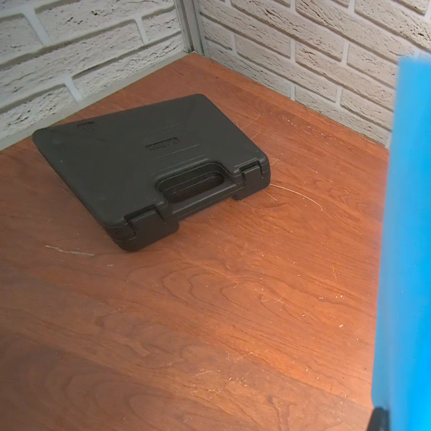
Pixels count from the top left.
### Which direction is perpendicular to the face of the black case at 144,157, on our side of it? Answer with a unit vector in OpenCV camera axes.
[-0.15, -0.62, -0.77]

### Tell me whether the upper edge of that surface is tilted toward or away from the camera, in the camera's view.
Away from the camera.

